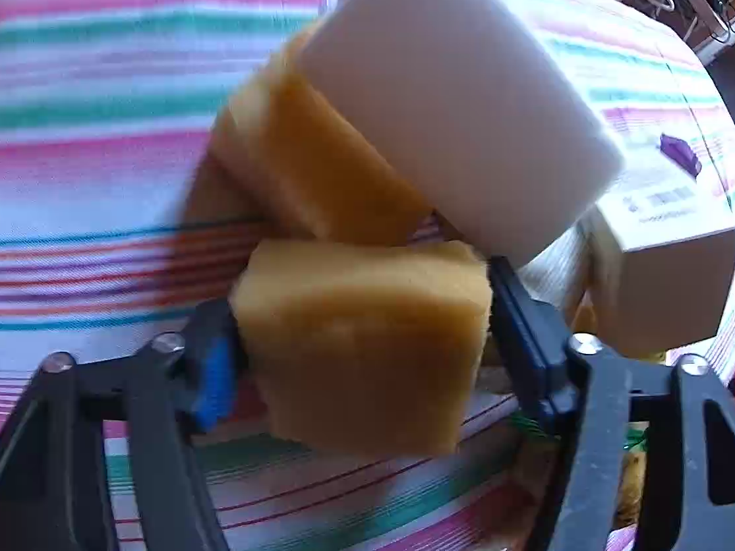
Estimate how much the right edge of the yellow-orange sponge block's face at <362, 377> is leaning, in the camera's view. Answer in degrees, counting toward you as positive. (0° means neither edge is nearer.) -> 6
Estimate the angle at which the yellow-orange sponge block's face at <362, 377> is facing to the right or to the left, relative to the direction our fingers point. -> 4 degrees to the left
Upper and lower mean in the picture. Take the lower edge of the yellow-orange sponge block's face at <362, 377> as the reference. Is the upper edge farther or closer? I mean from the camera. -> Closer
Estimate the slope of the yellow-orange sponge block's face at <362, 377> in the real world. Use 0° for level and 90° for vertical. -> 46 degrees
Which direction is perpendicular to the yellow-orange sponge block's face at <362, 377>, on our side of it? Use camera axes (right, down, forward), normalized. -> [-0.07, 0.47, -0.88]
